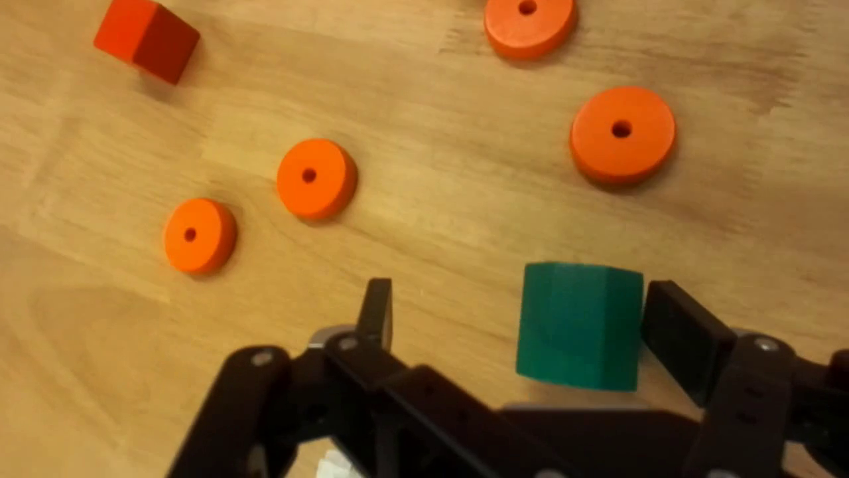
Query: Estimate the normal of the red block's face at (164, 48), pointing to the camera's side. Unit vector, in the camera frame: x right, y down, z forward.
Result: (0.85, 0.41, -0.34)
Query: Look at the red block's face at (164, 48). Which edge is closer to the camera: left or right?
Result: the left edge
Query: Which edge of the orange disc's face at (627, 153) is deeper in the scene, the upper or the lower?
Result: the upper edge
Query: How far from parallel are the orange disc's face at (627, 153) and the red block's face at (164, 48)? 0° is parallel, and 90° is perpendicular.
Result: 88 deg
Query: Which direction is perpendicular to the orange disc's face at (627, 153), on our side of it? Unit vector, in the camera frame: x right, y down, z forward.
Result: (-0.33, -0.18, -0.92)
